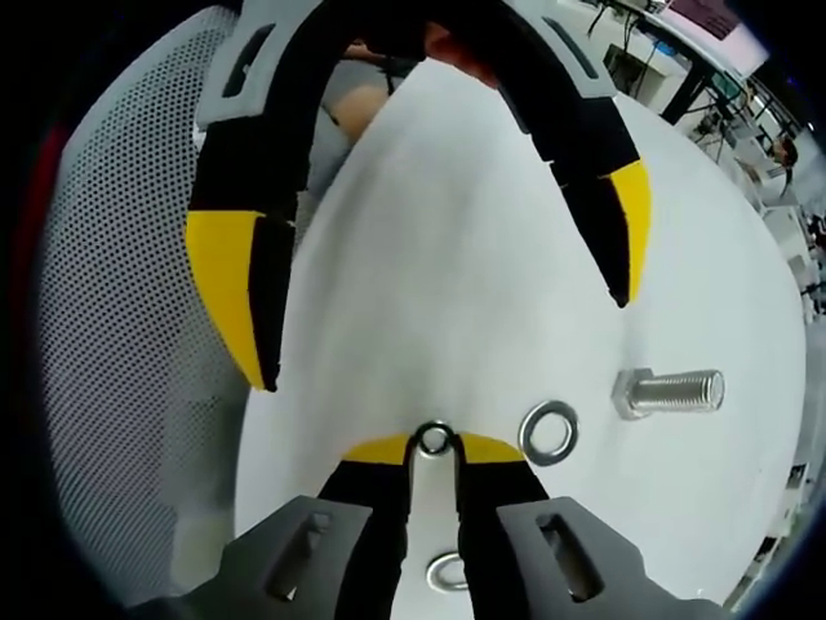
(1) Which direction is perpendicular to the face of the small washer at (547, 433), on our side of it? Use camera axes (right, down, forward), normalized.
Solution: x=-0.03, y=-0.24, z=-0.97
